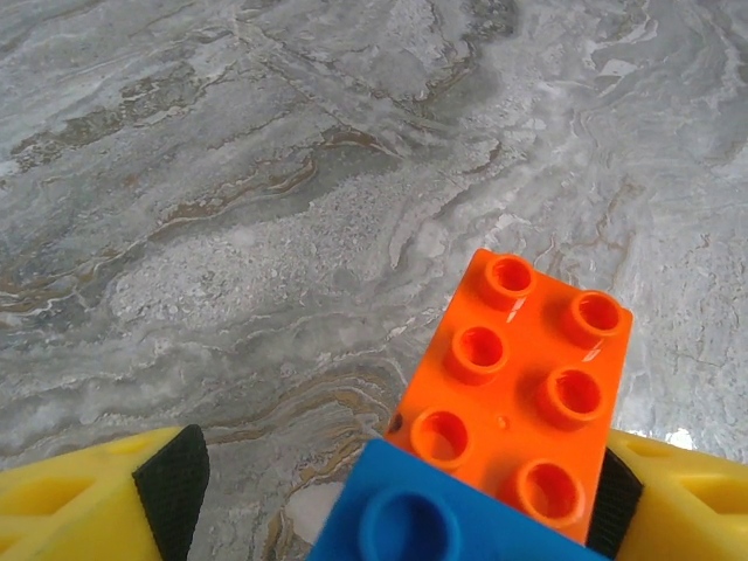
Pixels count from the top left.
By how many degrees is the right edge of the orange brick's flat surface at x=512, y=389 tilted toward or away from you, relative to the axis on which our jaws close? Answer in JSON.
{"direction": "away", "degrees": 6}
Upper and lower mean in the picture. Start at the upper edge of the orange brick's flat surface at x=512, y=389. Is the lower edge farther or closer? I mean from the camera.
Closer
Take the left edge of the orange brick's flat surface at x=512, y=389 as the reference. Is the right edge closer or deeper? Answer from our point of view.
Deeper
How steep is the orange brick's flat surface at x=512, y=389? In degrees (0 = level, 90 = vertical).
1°
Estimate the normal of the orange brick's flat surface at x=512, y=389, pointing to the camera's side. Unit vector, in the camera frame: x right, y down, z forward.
x=0.08, y=-0.58, z=-0.81
